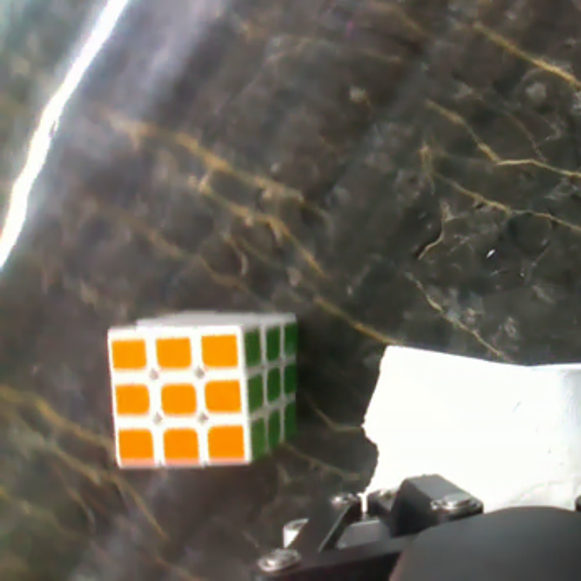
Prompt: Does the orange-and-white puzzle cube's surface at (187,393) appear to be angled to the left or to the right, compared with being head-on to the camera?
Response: left

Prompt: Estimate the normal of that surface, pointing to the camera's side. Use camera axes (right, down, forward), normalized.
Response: [-0.34, 0.05, -0.94]

